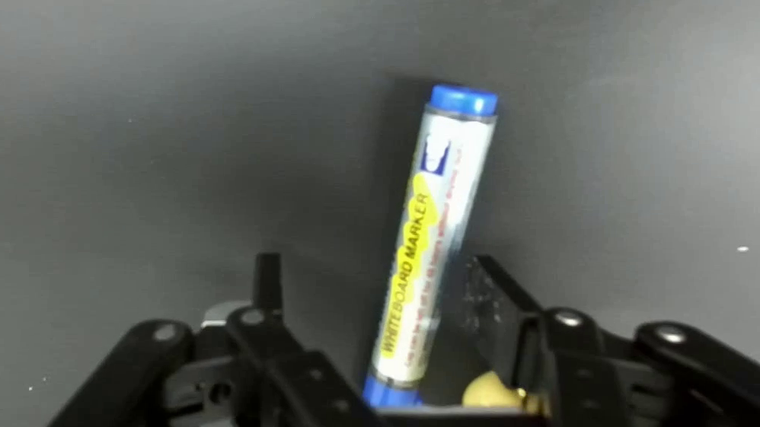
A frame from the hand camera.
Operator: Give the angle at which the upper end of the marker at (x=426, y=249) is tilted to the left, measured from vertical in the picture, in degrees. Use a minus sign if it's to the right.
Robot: -14
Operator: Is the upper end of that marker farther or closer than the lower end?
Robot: Closer.
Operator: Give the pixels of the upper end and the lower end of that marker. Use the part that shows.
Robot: (x=467, y=88) and (x=385, y=410)
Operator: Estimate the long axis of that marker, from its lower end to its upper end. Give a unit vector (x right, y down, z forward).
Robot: (0.19, -0.93, -0.32)
